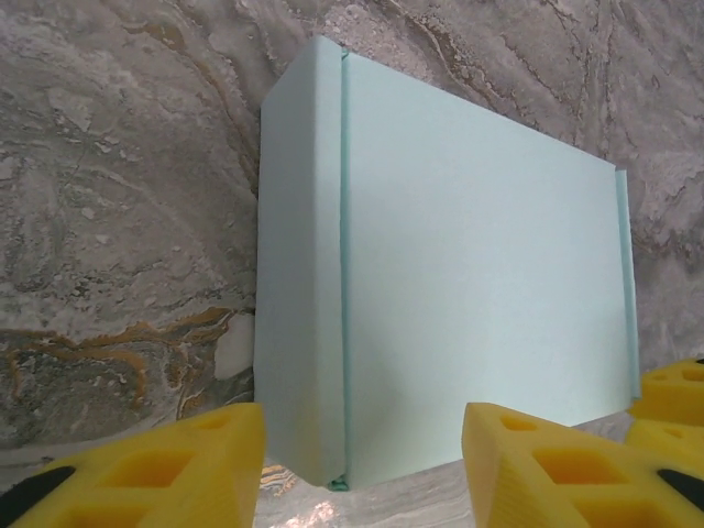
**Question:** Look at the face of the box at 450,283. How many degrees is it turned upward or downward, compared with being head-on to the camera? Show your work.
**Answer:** Normal (right, down, forward): x=0.55, y=-0.09, z=-0.83
Result: 5° upward

